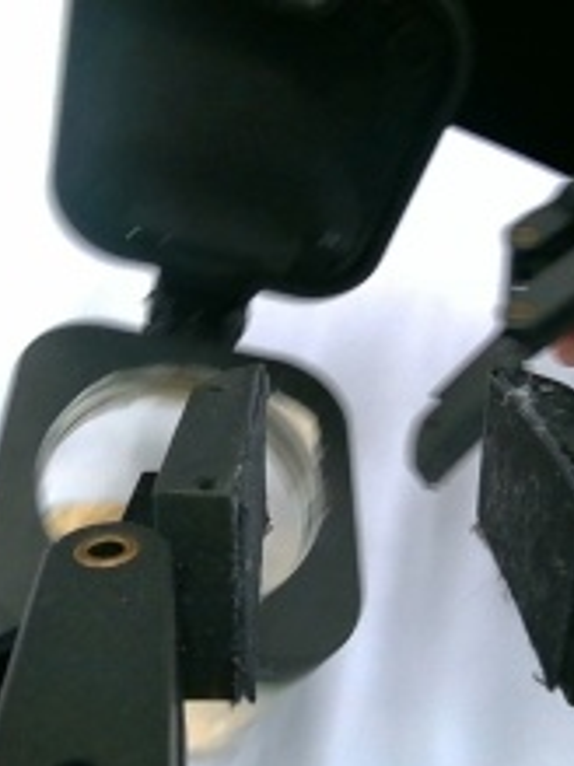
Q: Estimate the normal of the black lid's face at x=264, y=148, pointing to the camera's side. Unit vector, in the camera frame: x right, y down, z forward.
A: x=0.02, y=0.72, z=-0.70
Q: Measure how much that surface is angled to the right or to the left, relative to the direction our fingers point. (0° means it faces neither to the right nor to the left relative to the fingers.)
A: To the right by 2°.
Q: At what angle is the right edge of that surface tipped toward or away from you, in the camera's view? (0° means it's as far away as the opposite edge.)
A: 0°.
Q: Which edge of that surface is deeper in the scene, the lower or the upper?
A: The lower edge.
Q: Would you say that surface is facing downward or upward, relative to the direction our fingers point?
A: Downward.
